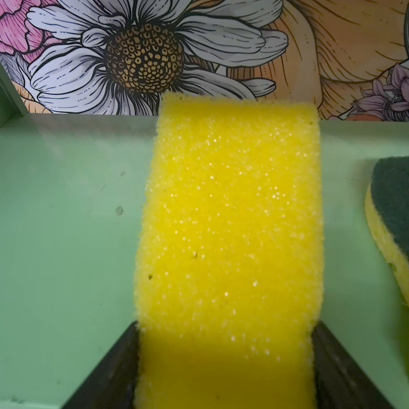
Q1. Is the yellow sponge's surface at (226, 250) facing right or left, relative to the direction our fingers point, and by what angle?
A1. 3° left

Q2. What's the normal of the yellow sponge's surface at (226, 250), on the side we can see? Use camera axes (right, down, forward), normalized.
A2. x=-0.10, y=-0.23, z=-0.97

